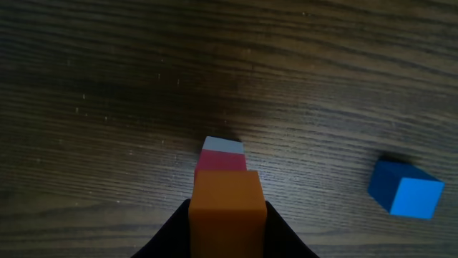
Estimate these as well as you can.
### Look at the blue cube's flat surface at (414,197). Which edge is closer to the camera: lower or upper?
Upper

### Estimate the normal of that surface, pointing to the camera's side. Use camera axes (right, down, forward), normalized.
x=-0.03, y=0.23, z=-0.97

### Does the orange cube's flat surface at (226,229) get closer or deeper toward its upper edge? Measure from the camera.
Closer

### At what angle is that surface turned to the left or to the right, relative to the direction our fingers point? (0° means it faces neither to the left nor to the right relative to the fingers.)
3 degrees right

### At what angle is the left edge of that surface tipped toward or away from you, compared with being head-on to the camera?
1 degree away

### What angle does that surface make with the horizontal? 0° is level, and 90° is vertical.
2 degrees

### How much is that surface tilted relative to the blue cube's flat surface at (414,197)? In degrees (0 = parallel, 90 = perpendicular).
2 degrees

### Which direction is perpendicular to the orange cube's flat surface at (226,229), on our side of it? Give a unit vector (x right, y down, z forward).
x=0.00, y=0.21, z=-0.98

